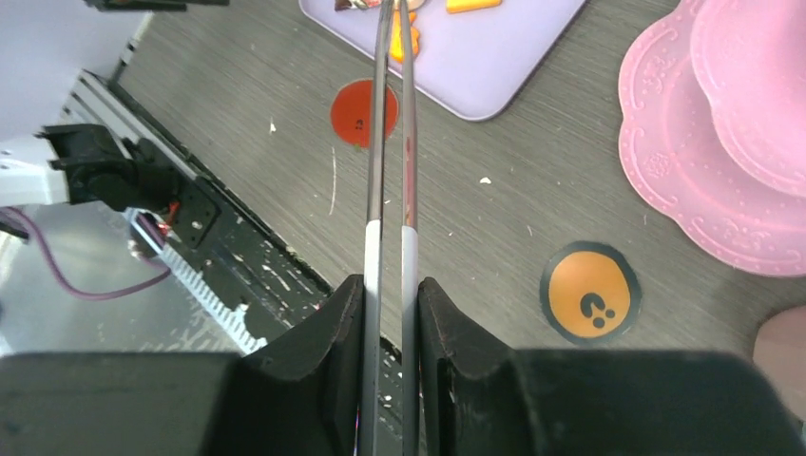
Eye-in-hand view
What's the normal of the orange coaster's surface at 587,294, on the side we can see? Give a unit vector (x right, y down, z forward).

x=-0.38, y=-0.09, z=-0.92

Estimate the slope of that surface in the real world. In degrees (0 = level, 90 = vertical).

0°

